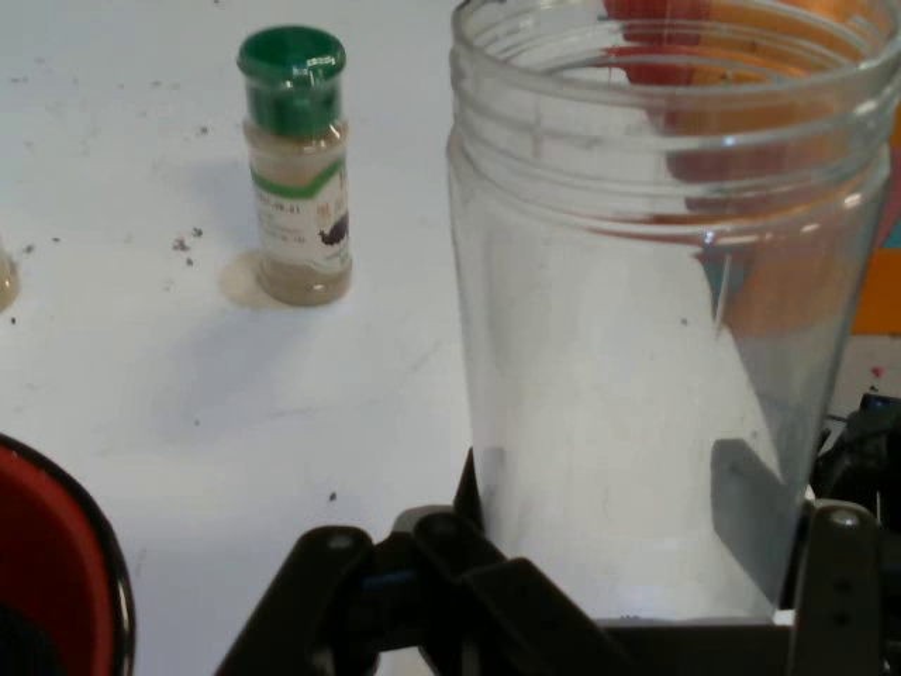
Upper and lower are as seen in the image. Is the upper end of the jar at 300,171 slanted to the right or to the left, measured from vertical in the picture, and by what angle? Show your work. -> Ends: upper 291,27; lower 309,304
Result: 4° to the left
